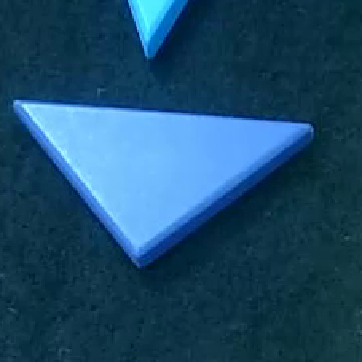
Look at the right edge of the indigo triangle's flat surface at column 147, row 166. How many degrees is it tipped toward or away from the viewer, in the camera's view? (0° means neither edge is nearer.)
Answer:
Toward by 7°.
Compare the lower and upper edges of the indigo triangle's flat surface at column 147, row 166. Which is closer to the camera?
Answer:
Lower.
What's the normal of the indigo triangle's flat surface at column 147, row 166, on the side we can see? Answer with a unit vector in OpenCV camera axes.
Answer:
x=-0.07, y=-0.42, z=-0.91
